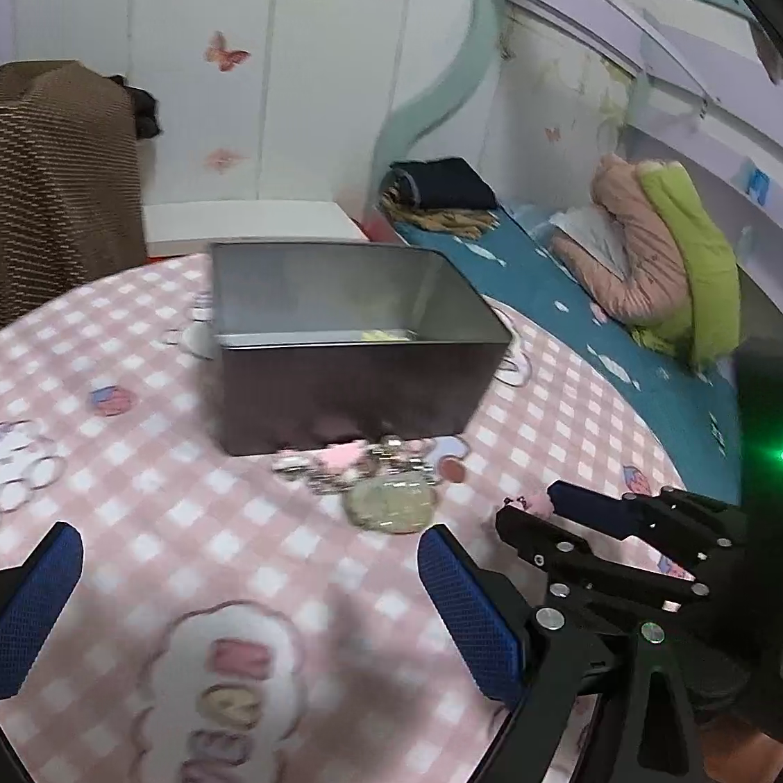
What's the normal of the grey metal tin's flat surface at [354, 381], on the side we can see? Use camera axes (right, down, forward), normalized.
[0.33, 0.71, -0.62]
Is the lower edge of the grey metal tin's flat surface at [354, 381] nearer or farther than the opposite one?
Farther.
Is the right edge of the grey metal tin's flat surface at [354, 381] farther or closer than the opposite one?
Farther.
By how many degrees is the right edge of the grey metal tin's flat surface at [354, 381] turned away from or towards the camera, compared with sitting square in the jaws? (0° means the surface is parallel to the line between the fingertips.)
7 degrees away from the camera.
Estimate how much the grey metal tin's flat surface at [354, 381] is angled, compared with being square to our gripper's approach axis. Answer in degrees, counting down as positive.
32
